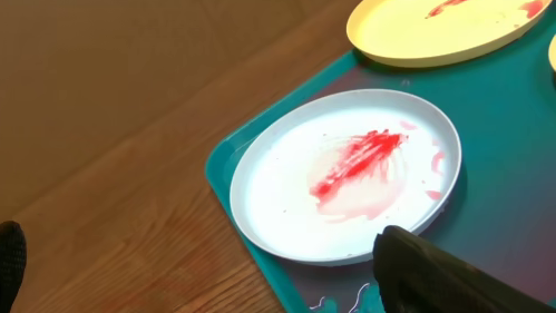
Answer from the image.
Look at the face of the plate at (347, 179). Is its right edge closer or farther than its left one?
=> Closer
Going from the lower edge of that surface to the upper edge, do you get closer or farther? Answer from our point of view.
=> Farther
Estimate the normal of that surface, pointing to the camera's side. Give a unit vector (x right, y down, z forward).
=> x=-0.40, y=-0.67, z=-0.62
